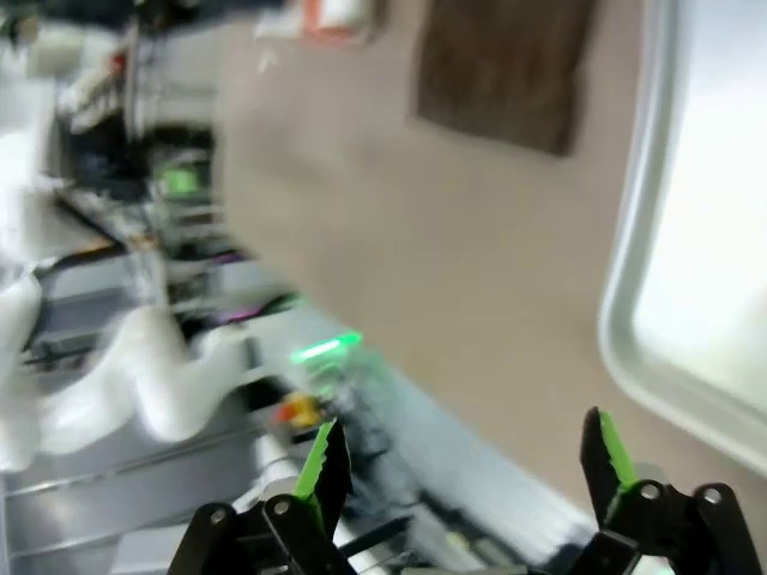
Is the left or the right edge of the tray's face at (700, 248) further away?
the left edge
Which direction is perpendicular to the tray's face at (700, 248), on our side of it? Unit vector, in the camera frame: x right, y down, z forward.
[-0.76, 0.17, -0.63]
